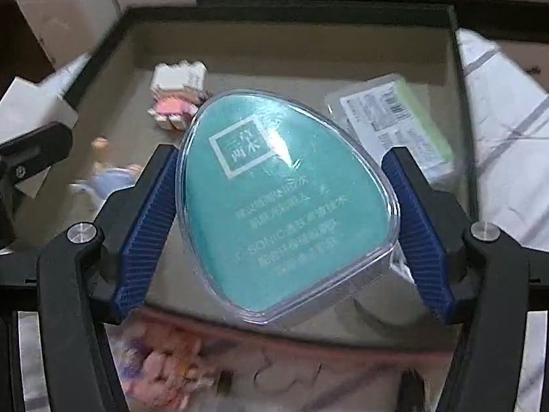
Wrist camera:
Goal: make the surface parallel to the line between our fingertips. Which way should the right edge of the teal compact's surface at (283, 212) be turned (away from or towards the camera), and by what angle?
turn it 12° away from the camera

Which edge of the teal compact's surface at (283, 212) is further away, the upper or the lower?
upper

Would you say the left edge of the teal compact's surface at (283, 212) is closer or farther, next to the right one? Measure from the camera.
farther

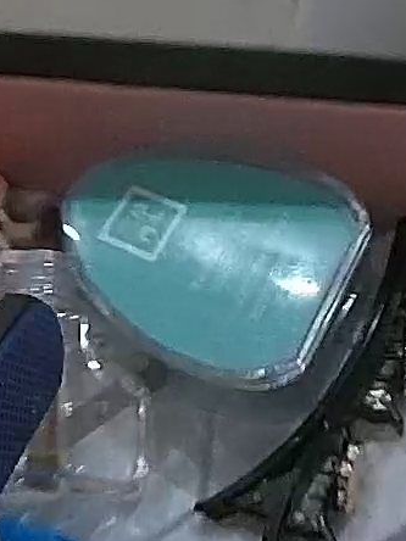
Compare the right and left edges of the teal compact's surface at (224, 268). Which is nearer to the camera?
right

